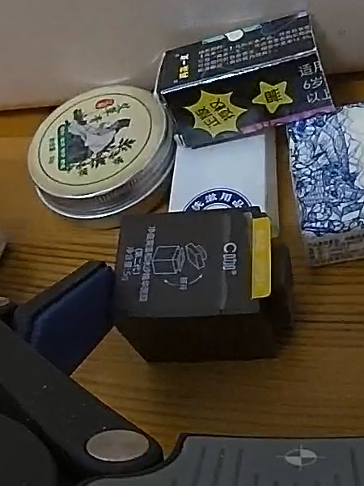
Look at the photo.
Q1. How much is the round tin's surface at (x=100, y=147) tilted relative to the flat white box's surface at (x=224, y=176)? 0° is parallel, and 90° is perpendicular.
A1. 3°

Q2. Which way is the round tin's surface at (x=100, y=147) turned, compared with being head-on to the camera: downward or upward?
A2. Up

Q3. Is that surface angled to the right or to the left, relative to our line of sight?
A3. Left

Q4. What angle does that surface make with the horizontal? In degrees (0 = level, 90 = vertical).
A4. 2°

